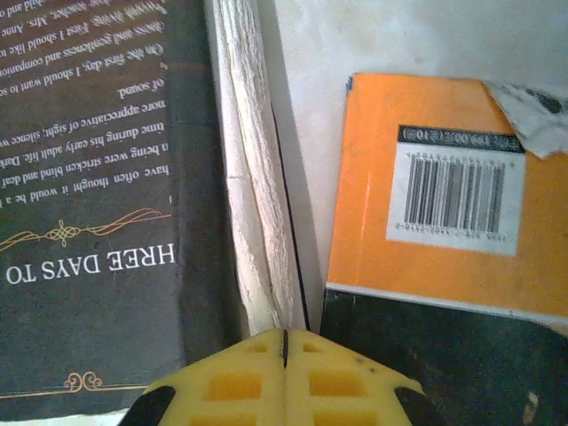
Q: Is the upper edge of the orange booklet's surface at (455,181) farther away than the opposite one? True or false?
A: true
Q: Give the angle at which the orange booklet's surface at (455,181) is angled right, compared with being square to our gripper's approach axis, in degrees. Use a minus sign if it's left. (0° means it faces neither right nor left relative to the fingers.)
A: -10
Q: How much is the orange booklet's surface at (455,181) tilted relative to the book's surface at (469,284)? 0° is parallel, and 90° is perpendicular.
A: 0°
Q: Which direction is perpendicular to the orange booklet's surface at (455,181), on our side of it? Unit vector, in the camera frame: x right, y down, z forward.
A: [-0.15, -0.07, -0.99]
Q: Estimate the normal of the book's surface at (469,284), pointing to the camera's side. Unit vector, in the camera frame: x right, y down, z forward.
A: [-0.15, -0.07, -0.99]
